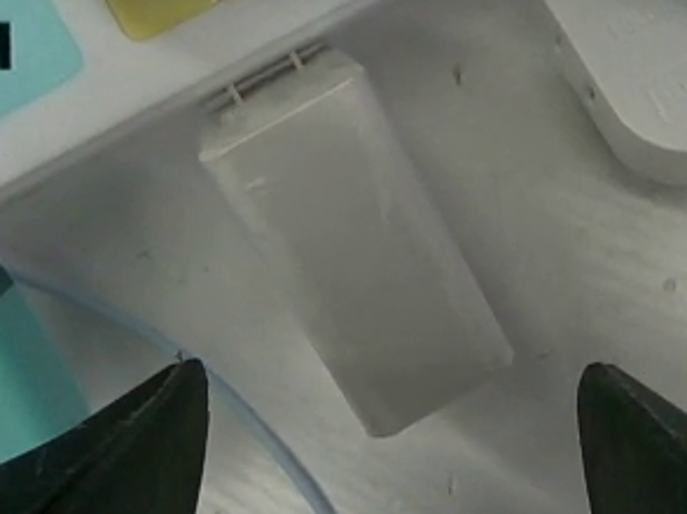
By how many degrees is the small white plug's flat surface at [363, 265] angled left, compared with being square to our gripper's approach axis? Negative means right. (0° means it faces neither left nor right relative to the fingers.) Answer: -5
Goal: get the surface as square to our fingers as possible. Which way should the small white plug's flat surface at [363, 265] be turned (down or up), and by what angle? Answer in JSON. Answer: {"turn": "down", "degrees": 30}
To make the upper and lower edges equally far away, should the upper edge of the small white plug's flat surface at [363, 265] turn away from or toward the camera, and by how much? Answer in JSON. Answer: {"turn": "away", "degrees": 20}
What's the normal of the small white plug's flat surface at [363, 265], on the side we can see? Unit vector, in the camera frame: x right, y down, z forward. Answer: (0.01, 0.33, -0.94)
